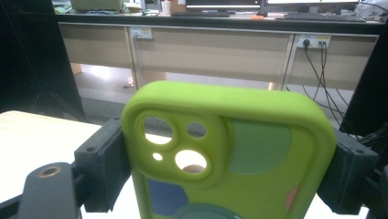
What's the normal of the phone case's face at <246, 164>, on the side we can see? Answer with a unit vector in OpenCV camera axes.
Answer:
(-0.17, 0.39, -0.90)
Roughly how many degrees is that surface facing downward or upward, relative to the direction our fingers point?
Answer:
6° down.
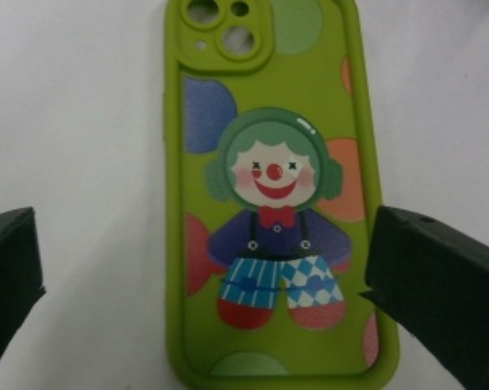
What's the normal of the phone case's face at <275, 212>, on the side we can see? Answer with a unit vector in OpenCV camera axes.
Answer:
(0.20, -0.20, -0.96)
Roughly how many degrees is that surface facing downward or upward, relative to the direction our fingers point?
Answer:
29° up.
